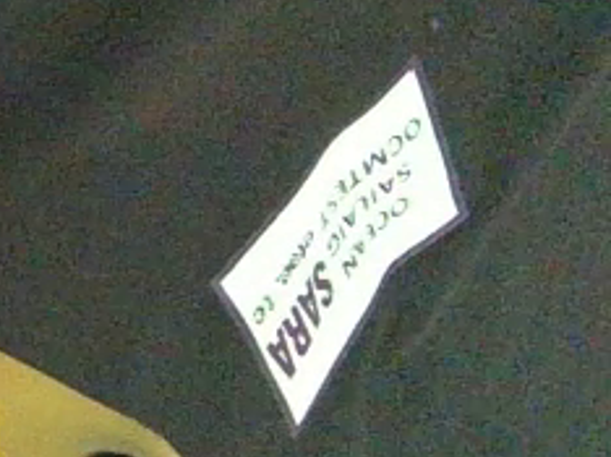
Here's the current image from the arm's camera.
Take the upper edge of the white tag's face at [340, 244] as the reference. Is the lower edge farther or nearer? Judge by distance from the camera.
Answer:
farther
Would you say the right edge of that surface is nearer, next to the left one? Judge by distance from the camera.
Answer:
no
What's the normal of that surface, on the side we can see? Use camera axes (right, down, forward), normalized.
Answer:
[0.81, 0.34, -0.48]
